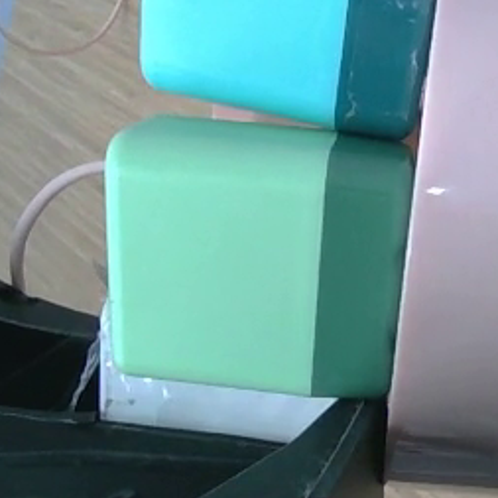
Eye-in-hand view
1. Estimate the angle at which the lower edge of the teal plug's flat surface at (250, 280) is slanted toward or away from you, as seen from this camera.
16° away from me
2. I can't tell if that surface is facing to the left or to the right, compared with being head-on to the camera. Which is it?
to the left
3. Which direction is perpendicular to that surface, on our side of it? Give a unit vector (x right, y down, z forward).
x=-0.30, y=0.23, z=-0.93
